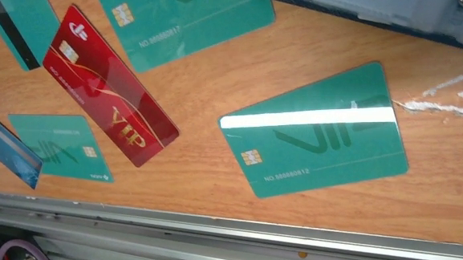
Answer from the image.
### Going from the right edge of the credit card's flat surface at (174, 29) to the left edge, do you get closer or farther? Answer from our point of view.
farther

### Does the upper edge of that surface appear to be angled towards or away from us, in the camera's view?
towards us

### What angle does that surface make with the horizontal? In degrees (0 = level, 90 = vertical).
1 degree

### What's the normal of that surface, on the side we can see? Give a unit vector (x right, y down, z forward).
(-0.43, 0.43, -0.80)

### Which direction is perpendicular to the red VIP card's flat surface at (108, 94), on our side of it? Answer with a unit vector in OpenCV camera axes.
(-0.43, 0.43, -0.80)

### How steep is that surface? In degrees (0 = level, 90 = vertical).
1 degree

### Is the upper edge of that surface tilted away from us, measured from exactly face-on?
nope

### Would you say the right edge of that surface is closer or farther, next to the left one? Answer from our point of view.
closer

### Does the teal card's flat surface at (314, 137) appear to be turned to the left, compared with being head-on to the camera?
yep

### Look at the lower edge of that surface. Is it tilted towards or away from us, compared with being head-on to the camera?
away from us

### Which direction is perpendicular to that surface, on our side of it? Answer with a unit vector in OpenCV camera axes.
(-0.43, 0.43, -0.80)

